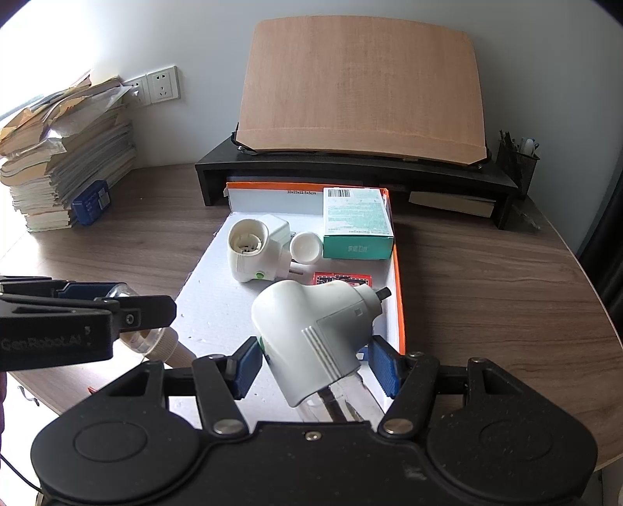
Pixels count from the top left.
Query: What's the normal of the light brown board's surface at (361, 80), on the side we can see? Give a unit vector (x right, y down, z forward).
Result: [-0.15, 0.08, -0.99]
